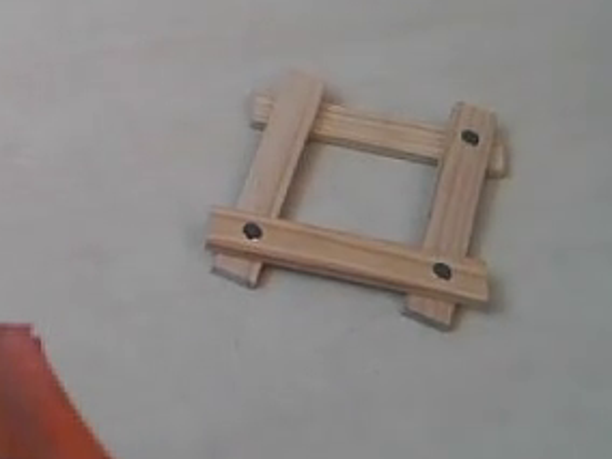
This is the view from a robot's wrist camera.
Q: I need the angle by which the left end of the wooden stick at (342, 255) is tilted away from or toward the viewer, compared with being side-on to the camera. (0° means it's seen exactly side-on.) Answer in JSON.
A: {"direction": "toward", "degrees": 19}
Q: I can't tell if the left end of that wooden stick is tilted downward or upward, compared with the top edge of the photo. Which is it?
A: Up
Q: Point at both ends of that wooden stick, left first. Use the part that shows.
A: (208, 227) and (490, 286)
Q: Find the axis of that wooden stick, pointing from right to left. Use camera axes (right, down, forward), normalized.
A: (-0.94, -0.19, -0.29)
